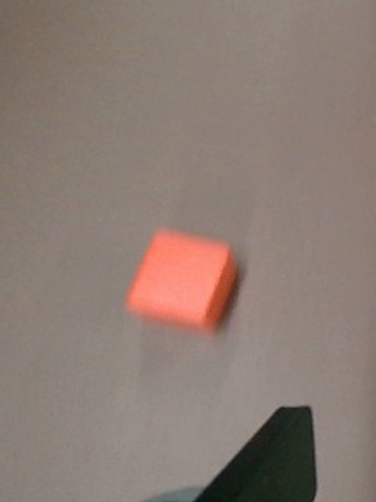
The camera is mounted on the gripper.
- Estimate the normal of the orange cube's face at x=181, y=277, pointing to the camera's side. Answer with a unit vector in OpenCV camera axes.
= (-0.19, -0.30, -0.94)
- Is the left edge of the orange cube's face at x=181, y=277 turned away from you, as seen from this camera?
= yes
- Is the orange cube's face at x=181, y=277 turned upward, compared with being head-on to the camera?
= yes
